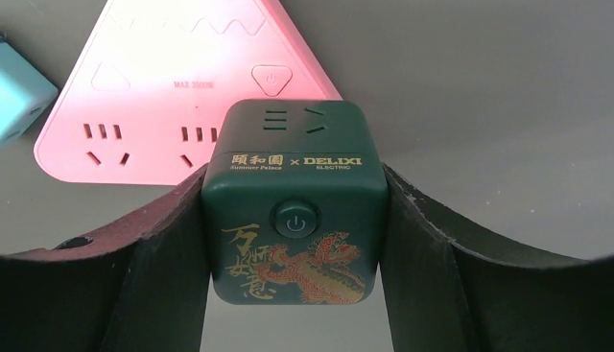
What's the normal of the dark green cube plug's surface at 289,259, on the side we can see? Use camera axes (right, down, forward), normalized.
(0.05, 0.55, -0.83)
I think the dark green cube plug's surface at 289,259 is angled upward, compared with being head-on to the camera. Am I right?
No.
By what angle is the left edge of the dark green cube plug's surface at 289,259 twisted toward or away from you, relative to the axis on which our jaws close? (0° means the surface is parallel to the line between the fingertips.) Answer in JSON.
{"direction": "toward", "degrees": 2}
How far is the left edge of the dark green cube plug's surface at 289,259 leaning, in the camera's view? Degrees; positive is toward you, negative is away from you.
1
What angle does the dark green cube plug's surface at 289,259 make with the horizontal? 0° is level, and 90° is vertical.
7 deg.
